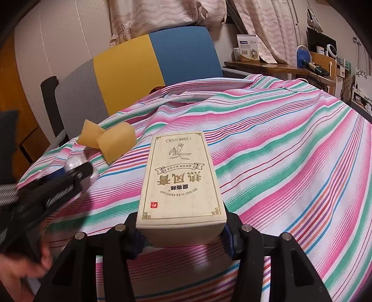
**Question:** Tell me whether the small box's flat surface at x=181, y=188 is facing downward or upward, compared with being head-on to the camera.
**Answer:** upward

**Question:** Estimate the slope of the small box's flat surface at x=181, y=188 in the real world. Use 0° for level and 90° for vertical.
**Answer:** 7°

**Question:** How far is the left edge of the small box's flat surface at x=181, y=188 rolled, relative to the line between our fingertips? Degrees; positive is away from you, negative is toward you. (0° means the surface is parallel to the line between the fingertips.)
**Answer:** 4

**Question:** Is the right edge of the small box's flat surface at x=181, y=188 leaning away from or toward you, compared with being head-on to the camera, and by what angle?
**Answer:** toward me by 5°

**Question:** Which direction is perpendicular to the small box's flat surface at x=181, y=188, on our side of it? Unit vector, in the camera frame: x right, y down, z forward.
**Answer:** (-0.05, -0.78, -0.62)

